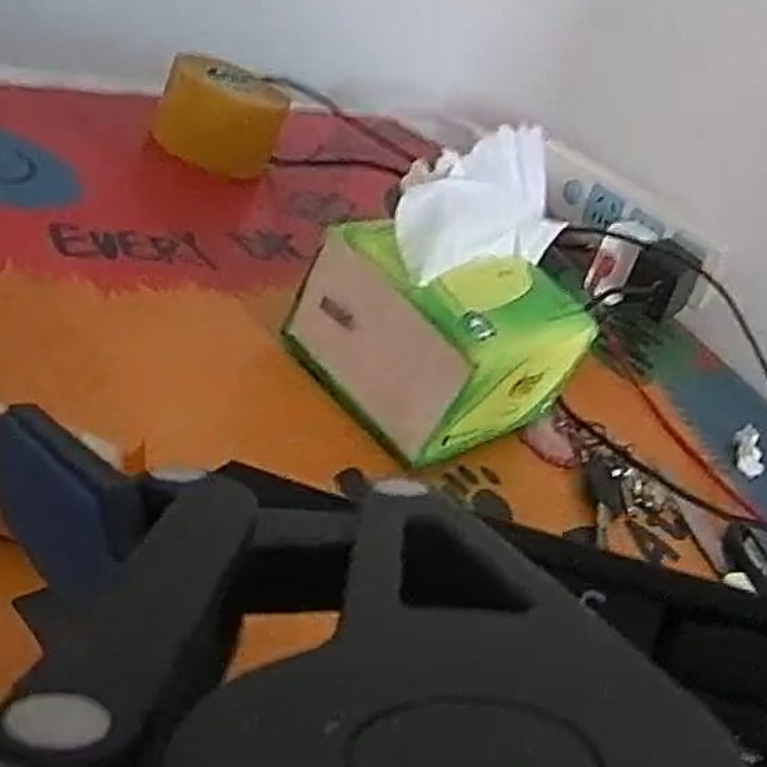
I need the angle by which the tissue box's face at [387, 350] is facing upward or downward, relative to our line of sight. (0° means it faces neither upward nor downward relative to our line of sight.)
8 degrees down
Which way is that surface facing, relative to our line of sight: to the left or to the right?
left
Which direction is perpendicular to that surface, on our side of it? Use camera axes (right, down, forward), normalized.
[-0.57, 0.13, -0.81]
